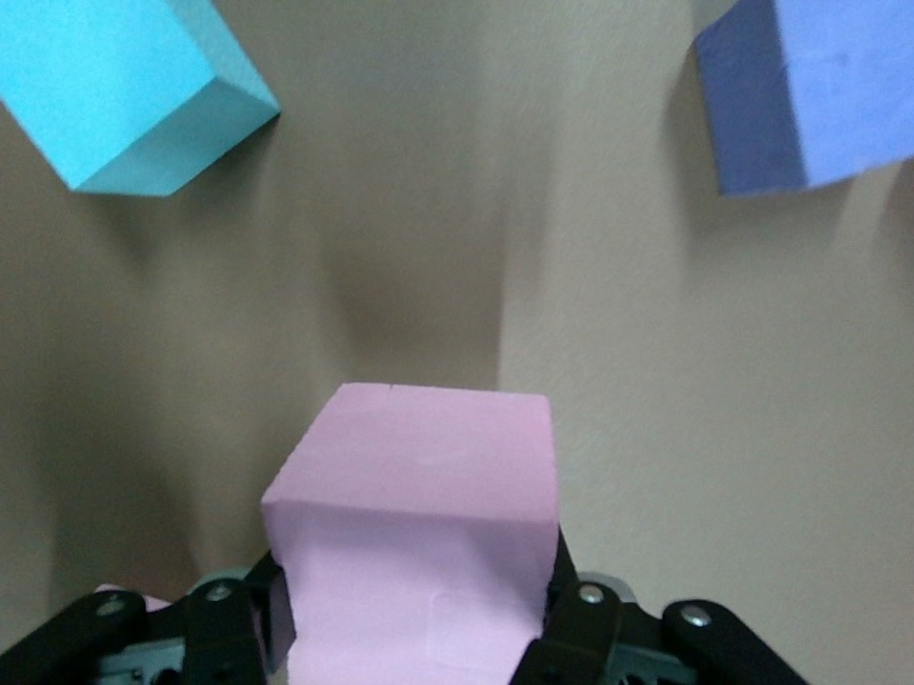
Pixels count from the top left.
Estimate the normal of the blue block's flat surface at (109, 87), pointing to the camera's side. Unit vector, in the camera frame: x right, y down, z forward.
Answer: x=0.00, y=0.24, z=-0.97
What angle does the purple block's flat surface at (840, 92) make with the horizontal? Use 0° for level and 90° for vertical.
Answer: 1 deg
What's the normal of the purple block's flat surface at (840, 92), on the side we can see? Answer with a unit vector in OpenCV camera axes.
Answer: x=-0.06, y=0.21, z=-0.98
